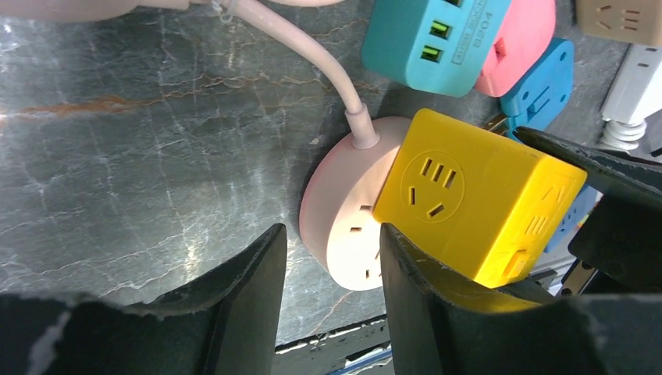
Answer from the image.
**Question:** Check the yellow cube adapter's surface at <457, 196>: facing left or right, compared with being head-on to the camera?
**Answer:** left

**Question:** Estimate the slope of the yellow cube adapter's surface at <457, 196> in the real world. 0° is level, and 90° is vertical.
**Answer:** 87°

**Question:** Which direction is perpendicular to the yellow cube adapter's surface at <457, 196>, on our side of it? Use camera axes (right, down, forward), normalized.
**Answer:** [-0.74, -0.09, -0.67]

